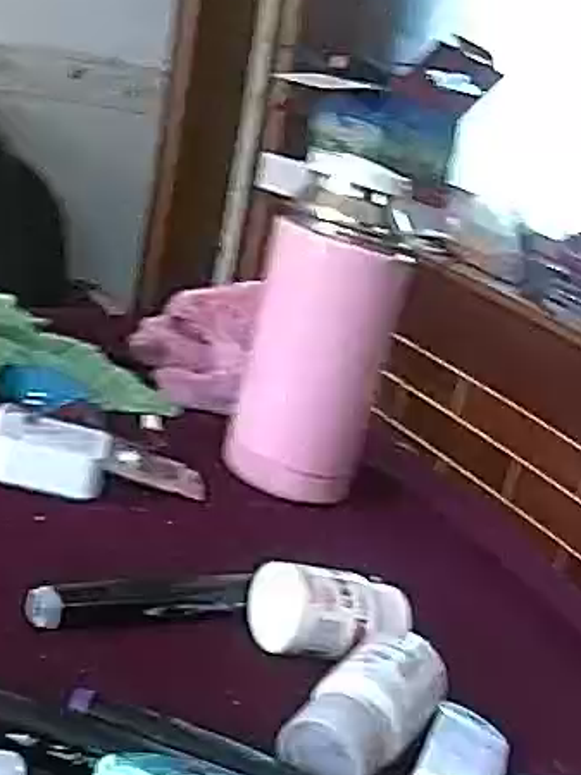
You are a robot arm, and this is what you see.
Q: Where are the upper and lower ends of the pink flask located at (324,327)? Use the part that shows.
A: (356,156) and (284,497)
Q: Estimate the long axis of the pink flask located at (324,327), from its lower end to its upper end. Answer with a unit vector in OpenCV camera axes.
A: (0.25, -0.94, -0.22)
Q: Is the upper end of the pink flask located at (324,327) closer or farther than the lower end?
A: Closer
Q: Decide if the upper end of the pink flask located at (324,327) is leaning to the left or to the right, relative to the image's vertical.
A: Right
